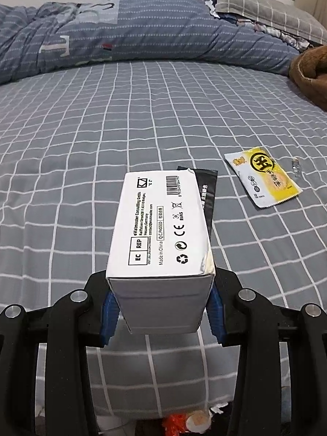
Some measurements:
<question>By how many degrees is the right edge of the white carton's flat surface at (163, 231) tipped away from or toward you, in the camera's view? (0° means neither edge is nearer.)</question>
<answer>Toward by 3 degrees</answer>
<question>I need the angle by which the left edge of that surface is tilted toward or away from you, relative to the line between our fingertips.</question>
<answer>Away by 3 degrees</answer>
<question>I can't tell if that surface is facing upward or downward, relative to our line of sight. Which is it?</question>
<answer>Up</answer>
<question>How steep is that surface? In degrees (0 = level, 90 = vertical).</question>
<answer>8 degrees</answer>
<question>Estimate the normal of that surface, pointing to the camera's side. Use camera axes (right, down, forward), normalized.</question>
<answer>x=-0.04, y=-0.69, z=-0.72</answer>
